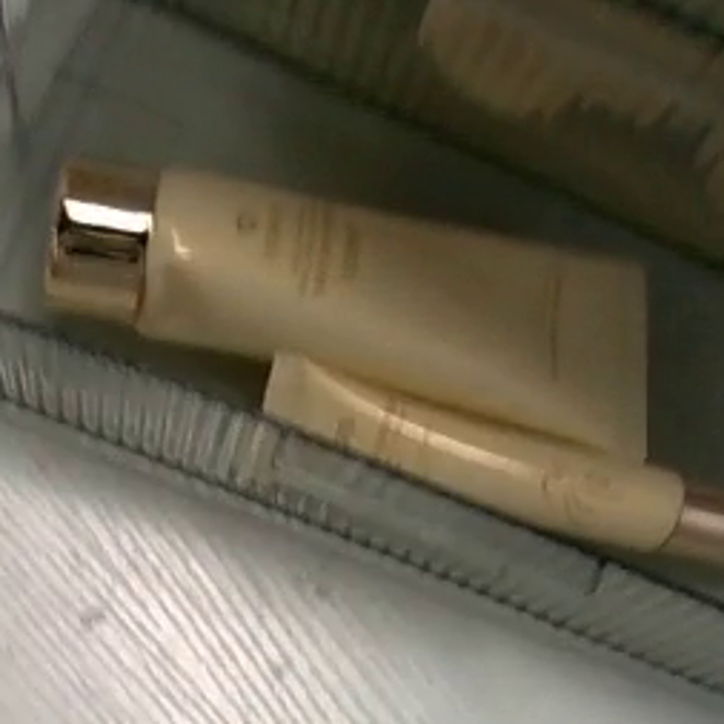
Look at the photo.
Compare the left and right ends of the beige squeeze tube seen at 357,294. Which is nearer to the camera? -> the left end
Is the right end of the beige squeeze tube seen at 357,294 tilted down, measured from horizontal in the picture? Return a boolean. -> true
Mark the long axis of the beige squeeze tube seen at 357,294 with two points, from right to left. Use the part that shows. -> 679,370 and 51,224
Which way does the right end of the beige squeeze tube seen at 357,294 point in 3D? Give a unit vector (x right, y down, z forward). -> x=0.94, y=0.23, z=0.24
